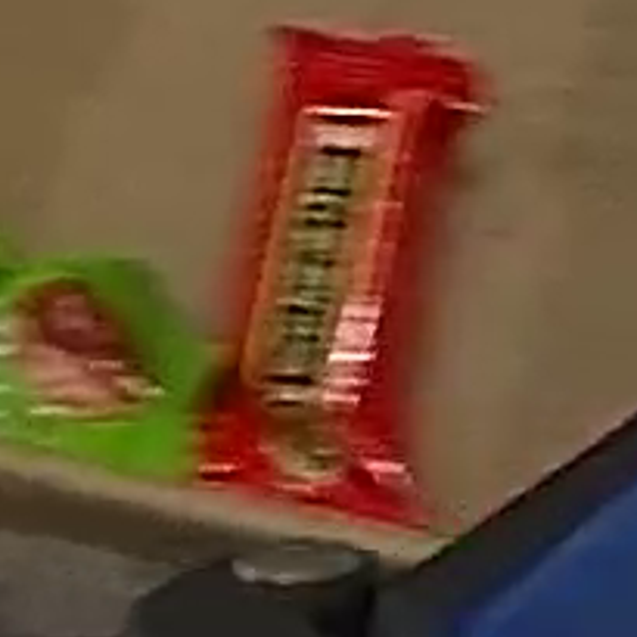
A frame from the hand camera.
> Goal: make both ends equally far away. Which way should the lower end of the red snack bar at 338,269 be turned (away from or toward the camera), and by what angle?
Turn it 20 degrees away from the camera.
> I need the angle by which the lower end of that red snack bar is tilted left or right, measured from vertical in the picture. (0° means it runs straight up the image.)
11 degrees left.
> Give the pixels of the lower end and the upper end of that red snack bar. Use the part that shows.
294,508 and 390,31
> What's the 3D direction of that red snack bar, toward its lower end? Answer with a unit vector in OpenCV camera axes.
[-0.21, 0.92, -0.32]
